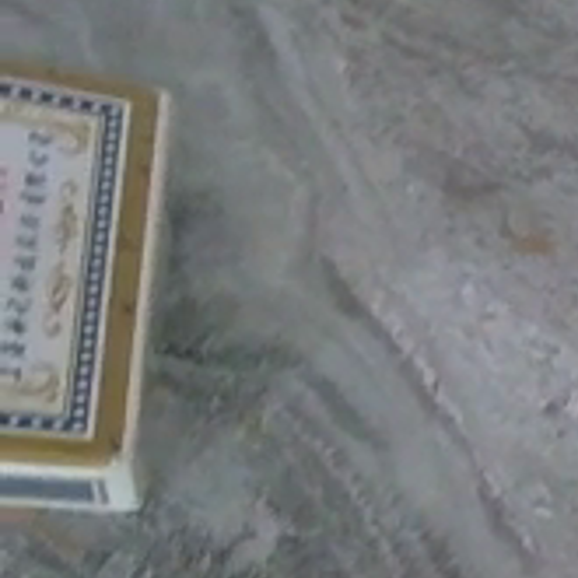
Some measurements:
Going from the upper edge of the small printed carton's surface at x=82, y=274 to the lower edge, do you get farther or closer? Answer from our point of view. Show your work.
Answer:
Normal (right, down, forward): x=0.07, y=-0.44, z=-0.90
Result: closer
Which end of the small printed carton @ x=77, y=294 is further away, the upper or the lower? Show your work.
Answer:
Ends: upper x=82, y=71; lower x=73, y=510
Axis, lower to upper (right, down, forward): x=0.03, y=-0.90, z=0.44
Result: upper
